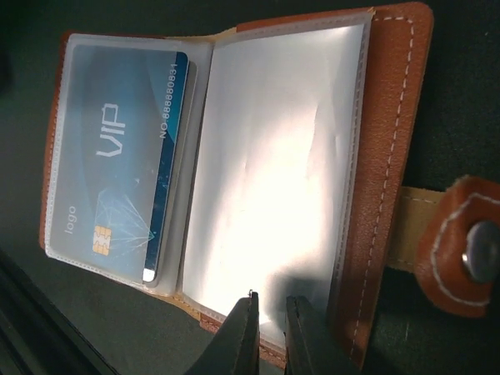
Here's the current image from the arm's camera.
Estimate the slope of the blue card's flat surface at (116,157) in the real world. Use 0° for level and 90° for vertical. 13°
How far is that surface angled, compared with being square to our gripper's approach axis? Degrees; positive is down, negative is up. -25
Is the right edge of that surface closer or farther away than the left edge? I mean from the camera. Closer
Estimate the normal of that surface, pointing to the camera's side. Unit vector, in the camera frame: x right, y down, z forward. (-0.39, -0.02, -0.92)
